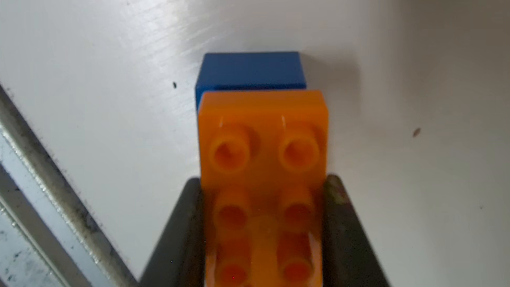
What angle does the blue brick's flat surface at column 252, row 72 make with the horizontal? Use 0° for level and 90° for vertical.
90°
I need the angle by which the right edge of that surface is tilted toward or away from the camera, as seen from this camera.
toward by 2°
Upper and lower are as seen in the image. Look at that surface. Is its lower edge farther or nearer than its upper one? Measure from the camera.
nearer
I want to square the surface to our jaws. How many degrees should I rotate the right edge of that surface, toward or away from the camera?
turn it away from the camera by 1°
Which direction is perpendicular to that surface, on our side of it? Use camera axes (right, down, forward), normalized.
[-0.01, -0.78, -0.62]
